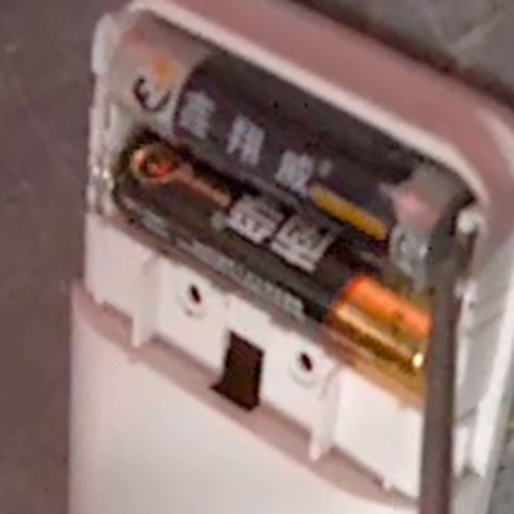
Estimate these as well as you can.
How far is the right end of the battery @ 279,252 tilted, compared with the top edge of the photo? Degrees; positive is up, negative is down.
-32

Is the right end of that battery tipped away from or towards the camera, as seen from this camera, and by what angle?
30 degrees towards.

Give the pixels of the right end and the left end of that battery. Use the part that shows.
433,350 and 119,152

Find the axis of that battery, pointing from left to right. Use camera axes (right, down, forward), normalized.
(0.74, 0.43, -0.51)

